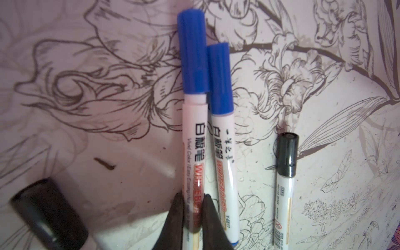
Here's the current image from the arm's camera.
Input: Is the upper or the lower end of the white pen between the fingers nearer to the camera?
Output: Upper.
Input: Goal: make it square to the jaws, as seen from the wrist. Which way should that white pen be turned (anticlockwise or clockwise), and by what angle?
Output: Turn it 1° clockwise.
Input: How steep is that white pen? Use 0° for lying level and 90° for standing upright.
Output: 2°.
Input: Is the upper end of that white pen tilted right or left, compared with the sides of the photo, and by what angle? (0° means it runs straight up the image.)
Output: 0°.
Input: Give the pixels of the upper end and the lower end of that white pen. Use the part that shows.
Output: [192, 9] and [194, 249]
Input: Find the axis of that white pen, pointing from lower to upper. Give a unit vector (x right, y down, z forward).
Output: x=0.00, y=-0.97, z=-0.25
